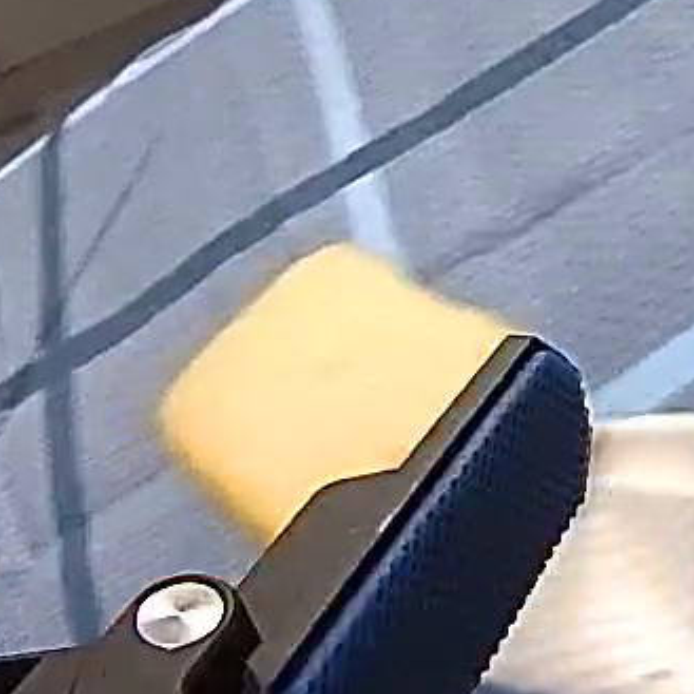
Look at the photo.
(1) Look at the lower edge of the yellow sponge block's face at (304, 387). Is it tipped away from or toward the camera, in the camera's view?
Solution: toward the camera
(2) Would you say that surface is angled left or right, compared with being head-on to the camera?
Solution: left
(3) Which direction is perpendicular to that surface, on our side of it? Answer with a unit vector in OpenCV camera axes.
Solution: [-0.51, -0.66, -0.55]
